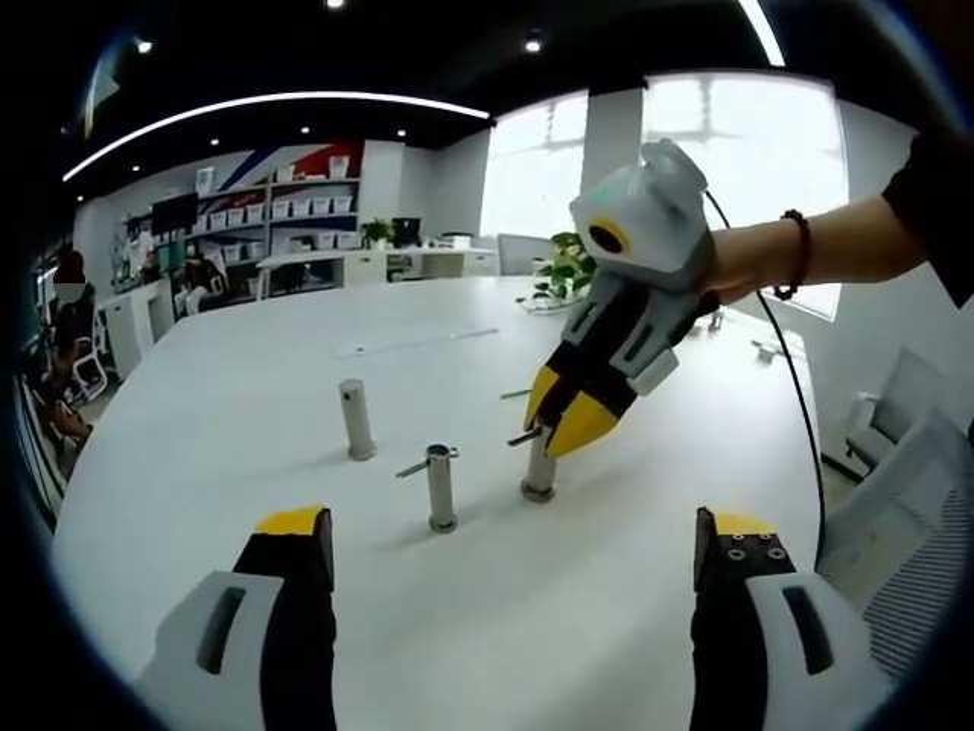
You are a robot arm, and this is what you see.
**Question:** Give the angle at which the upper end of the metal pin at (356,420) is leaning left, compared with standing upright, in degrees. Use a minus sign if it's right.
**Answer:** 0

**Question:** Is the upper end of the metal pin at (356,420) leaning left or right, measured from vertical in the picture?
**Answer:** Left.

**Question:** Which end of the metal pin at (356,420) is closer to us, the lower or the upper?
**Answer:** Upper.

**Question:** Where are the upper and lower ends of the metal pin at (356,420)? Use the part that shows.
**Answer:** (350,379) and (363,460)

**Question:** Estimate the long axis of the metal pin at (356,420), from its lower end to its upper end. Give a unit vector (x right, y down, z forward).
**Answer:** [0.06, -0.92, -0.38]

